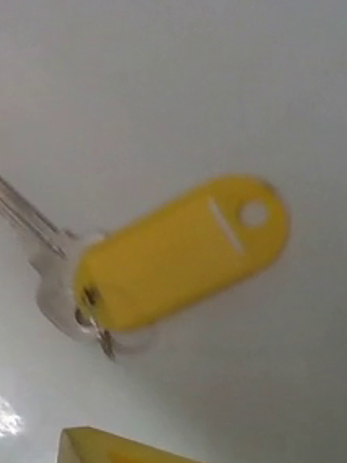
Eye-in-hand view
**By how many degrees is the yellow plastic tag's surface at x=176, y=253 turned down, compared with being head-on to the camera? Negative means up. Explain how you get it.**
Normal (right, down, forward): [-0.22, -0.14, -0.97]
Result: -6

